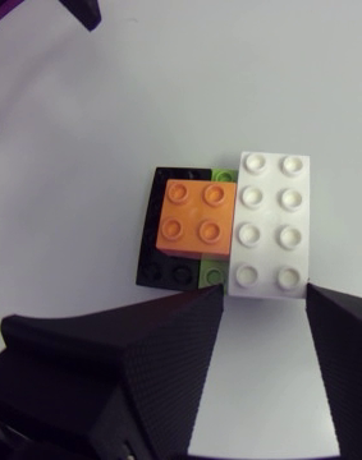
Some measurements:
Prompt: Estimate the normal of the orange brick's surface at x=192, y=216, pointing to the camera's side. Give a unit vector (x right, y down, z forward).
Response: x=-0.26, y=-0.26, z=-0.93

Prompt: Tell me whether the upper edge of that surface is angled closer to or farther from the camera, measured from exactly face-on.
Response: farther from the camera

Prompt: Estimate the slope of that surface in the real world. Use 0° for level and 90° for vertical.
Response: 0°

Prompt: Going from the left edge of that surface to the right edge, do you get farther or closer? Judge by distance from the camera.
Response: closer

